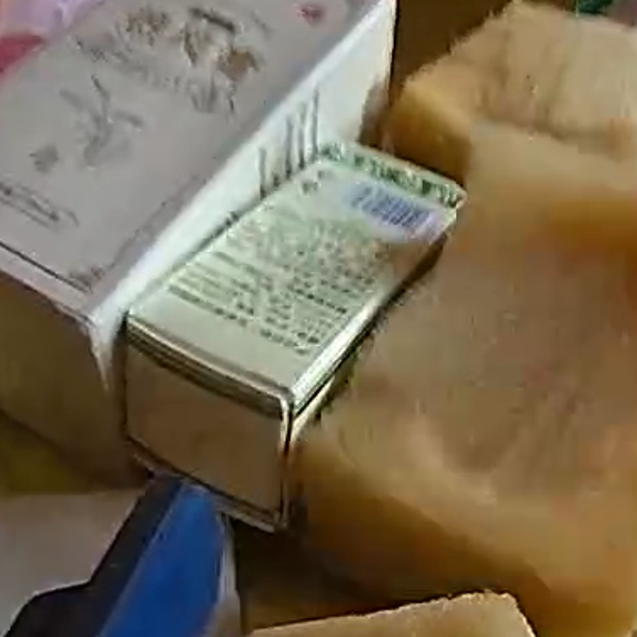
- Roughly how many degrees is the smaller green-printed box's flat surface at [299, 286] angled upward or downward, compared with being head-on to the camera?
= 51 degrees up.
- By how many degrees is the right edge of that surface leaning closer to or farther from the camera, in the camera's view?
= 10 degrees farther.
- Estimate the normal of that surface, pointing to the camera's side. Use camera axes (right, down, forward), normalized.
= (0.11, -0.76, -0.64)
